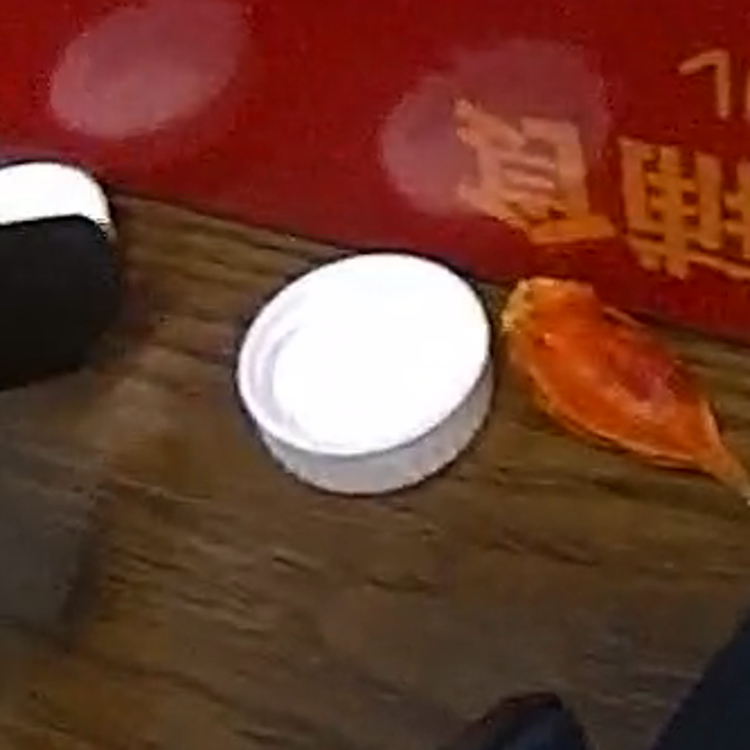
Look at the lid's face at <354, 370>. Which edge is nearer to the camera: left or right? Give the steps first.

Normal (right, down, forward): x=-0.23, y=-0.58, z=-0.79
Result: The right edge

